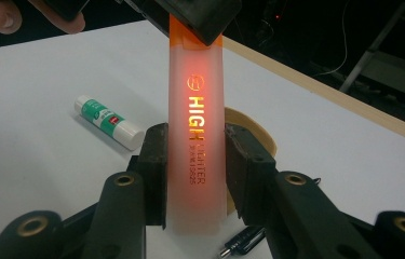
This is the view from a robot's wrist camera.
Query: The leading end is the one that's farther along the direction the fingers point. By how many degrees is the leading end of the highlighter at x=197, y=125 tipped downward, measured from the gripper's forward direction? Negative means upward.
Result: -70
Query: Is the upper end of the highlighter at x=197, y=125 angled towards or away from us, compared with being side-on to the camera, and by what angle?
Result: away by 4°
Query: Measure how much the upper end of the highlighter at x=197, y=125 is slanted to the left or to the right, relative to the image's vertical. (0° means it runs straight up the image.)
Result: 0°
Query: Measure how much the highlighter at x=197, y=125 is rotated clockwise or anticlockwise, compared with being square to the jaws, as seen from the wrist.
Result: 0°
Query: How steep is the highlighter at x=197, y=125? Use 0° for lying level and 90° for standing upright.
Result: 44°
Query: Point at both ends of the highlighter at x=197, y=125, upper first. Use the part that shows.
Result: x=197, y=15 and x=197, y=234
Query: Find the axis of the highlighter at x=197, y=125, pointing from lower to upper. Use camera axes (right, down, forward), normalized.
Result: x=0.00, y=-1.00, z=0.04
